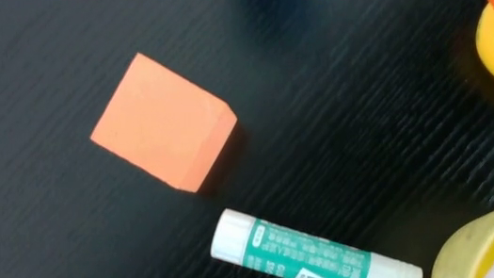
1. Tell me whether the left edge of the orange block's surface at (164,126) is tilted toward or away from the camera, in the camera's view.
Away.
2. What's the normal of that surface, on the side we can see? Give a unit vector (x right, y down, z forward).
x=-0.14, y=-0.19, z=-0.97
